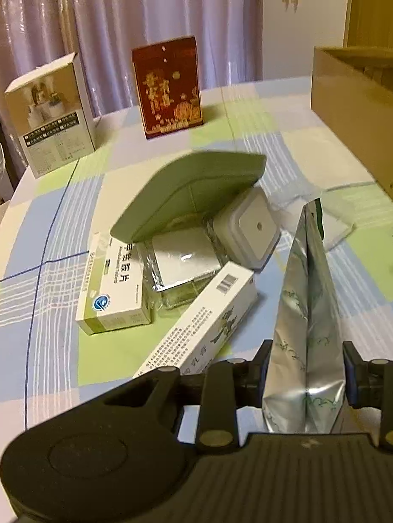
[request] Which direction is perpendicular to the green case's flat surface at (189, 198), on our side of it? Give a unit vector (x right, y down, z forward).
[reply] (0.42, 0.87, -0.26)
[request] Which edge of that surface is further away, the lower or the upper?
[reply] The lower edge.
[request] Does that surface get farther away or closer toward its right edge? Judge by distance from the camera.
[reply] Farther away.
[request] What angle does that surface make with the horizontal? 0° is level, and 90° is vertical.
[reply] 63°.
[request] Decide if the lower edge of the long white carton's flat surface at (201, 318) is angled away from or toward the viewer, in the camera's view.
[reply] Toward the viewer.
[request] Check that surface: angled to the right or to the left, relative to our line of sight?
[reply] To the left.
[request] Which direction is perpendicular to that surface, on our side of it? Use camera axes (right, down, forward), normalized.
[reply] (-0.23, -0.67, -0.70)
